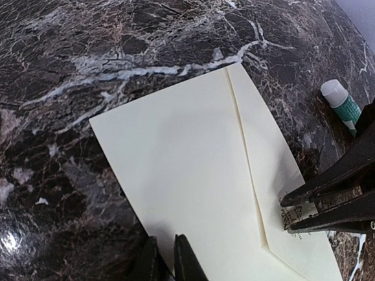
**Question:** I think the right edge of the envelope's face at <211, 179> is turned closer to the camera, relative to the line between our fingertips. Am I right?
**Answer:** No.

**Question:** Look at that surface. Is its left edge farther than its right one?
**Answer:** No.

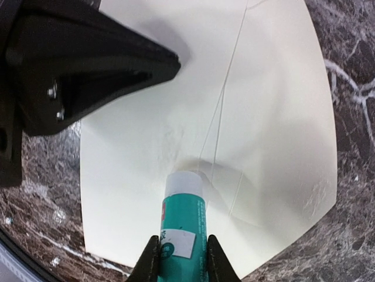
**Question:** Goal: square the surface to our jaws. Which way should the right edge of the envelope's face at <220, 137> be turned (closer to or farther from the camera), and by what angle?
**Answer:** Turn it farther from the camera by 7°.

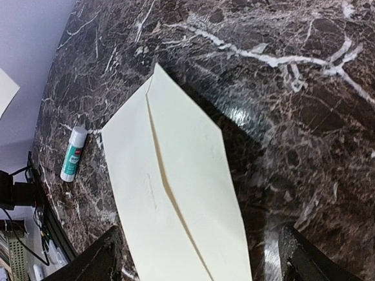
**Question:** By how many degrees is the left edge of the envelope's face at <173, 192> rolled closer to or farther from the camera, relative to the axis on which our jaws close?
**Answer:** Farther by 36°.

